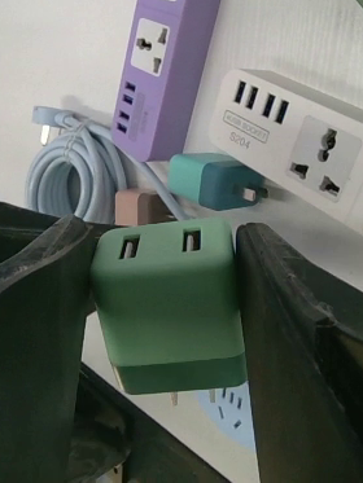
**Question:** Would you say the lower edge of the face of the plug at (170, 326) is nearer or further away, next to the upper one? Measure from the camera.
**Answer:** Further away.

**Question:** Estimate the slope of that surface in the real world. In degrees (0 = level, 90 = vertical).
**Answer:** 48°.

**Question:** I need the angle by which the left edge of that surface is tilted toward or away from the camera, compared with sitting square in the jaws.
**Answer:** Away by 3°.

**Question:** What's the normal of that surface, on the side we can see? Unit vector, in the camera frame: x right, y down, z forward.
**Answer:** [-0.04, 0.53, -0.85]

